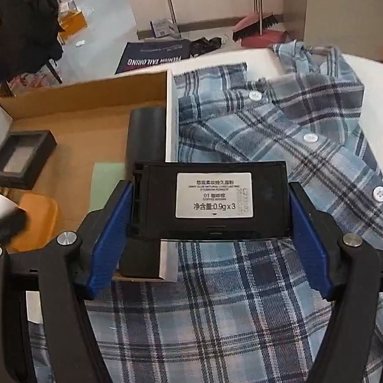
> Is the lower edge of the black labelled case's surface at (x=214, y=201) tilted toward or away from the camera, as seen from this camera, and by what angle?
toward the camera by 10°
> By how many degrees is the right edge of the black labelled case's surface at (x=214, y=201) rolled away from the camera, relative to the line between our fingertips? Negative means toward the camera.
-3
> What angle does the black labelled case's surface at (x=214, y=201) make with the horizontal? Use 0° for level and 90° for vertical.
11°
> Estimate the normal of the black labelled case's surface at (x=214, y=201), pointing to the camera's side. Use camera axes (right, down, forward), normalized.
x=-0.09, y=-0.22, z=-0.97
